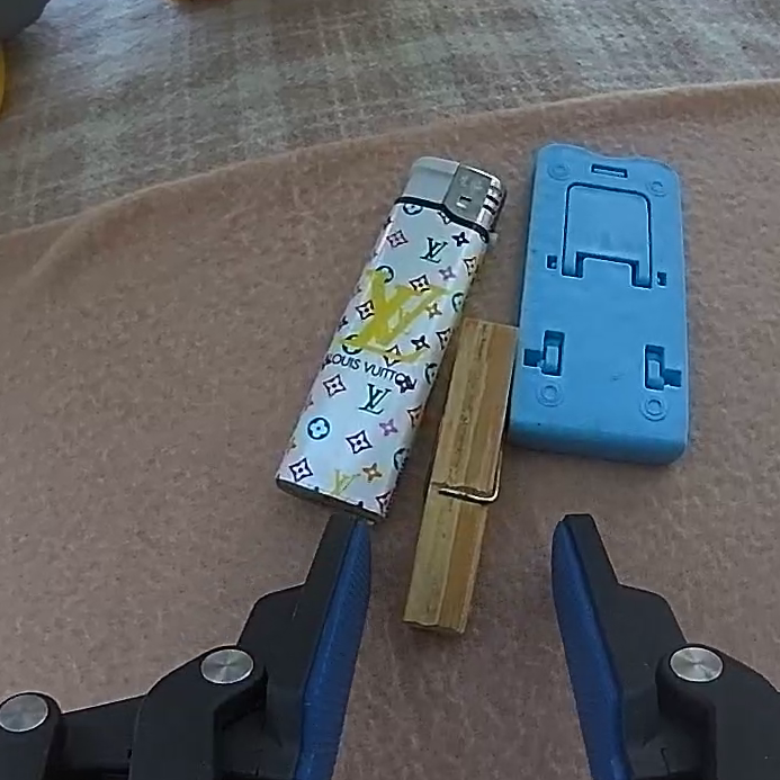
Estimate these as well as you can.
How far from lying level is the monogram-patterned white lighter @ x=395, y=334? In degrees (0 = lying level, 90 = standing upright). 0°
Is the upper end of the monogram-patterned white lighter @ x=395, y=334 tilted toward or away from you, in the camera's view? away
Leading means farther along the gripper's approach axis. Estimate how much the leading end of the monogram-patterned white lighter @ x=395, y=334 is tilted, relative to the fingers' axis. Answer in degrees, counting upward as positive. 50
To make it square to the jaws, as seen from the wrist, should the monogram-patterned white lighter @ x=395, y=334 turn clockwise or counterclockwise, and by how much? turn it 22° CCW
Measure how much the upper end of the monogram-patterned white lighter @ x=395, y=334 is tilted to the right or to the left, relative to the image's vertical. 22° right
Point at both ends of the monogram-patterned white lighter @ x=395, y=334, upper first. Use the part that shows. x=464, y=163 and x=328, y=507
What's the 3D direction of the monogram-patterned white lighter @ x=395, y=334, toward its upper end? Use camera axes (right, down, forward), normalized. [0.34, -0.88, 0.33]
